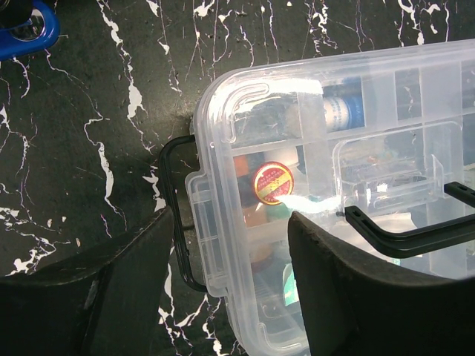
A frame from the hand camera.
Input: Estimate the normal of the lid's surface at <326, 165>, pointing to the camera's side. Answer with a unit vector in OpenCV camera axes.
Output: [0.25, 0.16, -0.96]
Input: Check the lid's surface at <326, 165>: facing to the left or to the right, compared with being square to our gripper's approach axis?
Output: To the right
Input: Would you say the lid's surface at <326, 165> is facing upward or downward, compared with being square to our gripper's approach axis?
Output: Upward
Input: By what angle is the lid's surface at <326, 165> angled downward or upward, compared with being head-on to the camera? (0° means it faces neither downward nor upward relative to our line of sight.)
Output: 8° downward
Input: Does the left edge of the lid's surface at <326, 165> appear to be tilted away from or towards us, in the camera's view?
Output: Towards us
